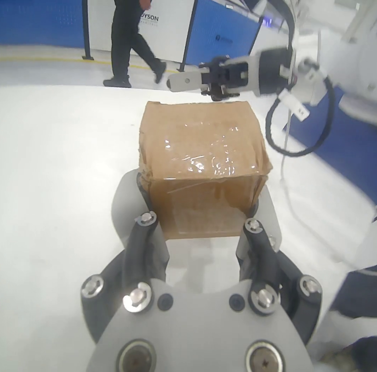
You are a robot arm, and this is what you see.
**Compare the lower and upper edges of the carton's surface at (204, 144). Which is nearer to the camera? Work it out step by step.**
Normal (right, down, forward): (-0.05, -0.41, -0.91)
Result: The lower edge

